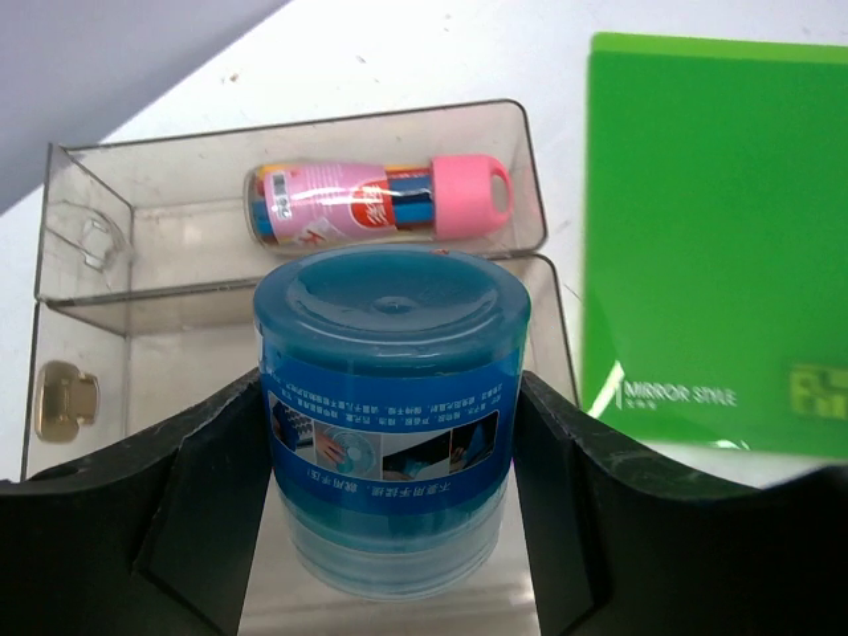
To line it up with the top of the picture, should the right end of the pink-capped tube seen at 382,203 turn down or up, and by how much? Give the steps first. Ends: right 514,199; left 246,209
Result: Turn it down by 2 degrees.
